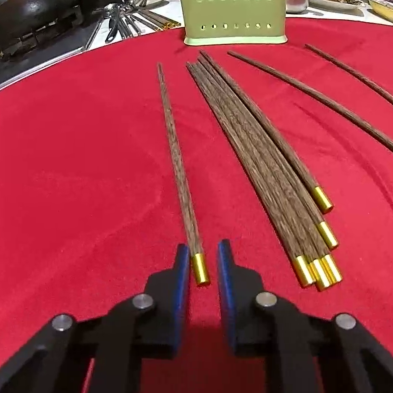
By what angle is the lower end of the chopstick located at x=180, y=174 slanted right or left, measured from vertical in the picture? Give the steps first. Ends: lower x=204, y=285; upper x=158, y=63
Result: right by 12 deg
